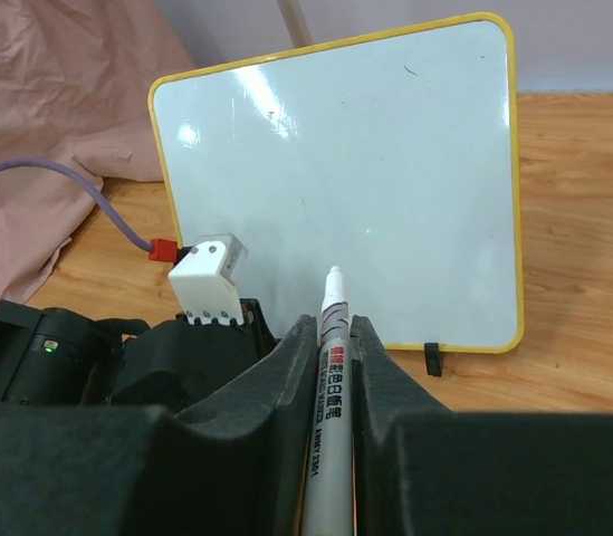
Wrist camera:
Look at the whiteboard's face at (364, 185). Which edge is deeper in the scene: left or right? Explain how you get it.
Normal (right, down, forward): (-0.40, 0.28, -0.87)
Result: Left
